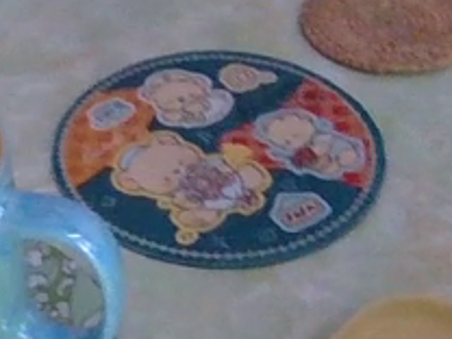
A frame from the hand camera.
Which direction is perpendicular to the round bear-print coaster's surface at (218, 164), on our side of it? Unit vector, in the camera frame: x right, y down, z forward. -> x=0.07, y=-0.76, z=-0.65
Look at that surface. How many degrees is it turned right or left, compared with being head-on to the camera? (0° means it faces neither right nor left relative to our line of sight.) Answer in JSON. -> {"direction": "right", "degrees": 6}
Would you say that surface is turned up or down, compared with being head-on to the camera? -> Up.
